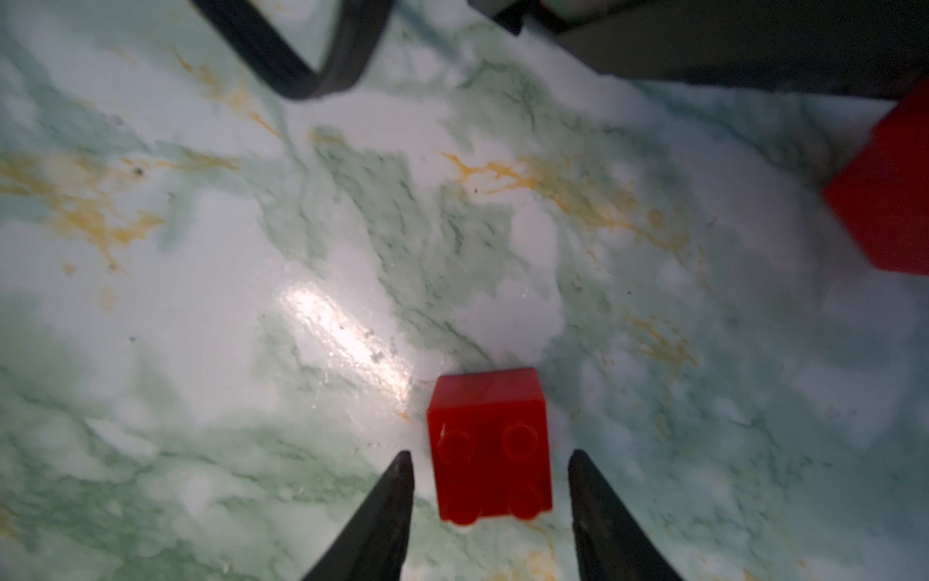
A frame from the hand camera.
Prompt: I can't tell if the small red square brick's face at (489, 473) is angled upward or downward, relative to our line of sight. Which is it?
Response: downward

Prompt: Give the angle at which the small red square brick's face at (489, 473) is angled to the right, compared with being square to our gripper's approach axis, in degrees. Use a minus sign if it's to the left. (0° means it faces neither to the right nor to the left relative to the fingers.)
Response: 2

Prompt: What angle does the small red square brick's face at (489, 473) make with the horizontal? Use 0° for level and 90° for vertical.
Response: 3°

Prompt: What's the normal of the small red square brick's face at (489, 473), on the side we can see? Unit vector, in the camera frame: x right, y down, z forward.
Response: [-0.03, 0.12, -0.99]

